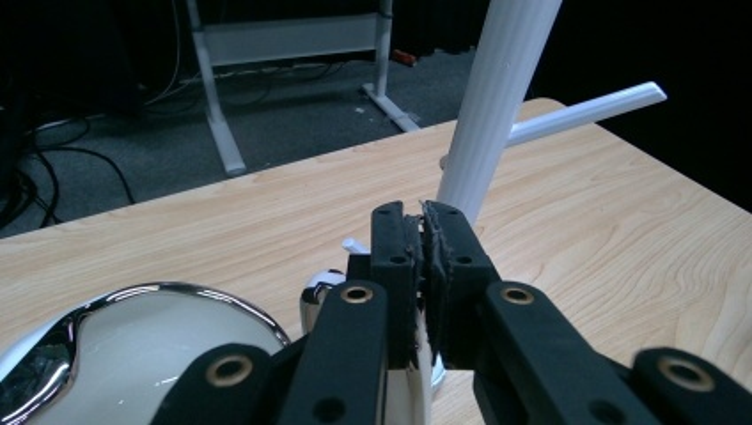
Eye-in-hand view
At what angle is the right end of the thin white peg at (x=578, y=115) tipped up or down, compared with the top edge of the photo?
up by 18 degrees
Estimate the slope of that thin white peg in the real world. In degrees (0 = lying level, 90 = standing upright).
32 degrees
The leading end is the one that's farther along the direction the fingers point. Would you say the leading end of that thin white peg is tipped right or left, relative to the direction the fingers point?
left
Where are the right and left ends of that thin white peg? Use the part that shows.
(x=665, y=88) and (x=506, y=138)
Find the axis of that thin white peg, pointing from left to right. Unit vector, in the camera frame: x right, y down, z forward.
(0.88, -0.25, -0.40)
